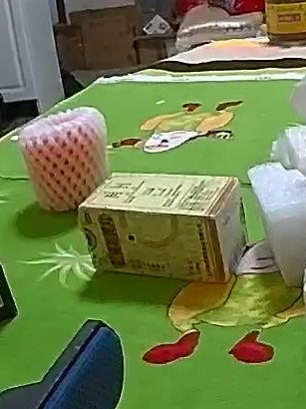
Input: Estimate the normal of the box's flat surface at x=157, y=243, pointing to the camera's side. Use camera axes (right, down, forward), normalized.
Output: [-0.43, 0.48, -0.76]
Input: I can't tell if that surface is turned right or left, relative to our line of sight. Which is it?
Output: Left
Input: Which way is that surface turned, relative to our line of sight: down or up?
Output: Down
